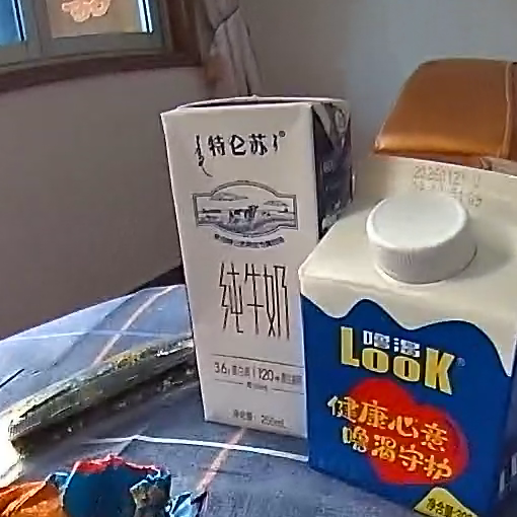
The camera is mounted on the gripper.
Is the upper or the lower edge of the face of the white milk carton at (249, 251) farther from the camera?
Lower

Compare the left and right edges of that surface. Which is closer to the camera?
Right

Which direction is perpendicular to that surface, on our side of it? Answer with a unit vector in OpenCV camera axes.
(-0.46, 0.25, -0.85)

